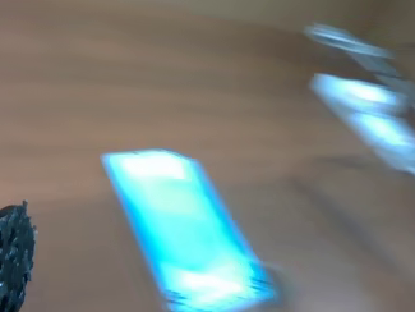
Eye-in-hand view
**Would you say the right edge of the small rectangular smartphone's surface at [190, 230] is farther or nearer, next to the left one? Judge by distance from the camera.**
farther

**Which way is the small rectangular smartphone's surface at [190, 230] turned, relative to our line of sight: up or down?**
up

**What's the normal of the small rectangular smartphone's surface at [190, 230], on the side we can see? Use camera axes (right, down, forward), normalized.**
x=0.36, y=-0.72, z=-0.60

